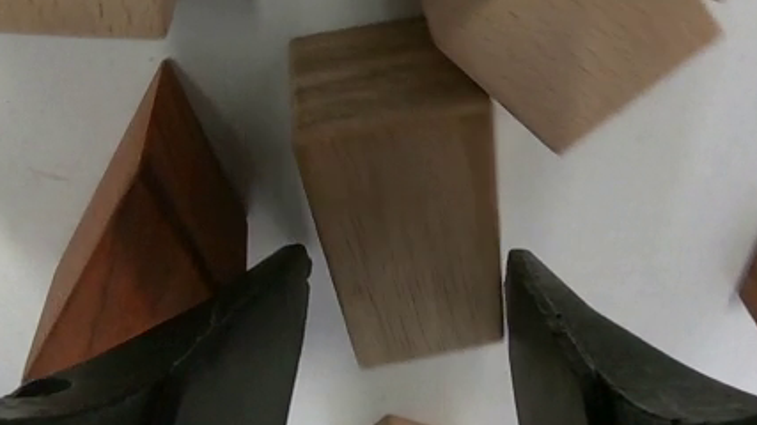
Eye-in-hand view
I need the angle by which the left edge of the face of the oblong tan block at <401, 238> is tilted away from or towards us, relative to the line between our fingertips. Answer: towards by 9 deg
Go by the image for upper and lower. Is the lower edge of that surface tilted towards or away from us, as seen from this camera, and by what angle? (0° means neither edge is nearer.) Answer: away by 45 deg
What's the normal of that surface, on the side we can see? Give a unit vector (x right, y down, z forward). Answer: [0.08, 0.68, -0.73]
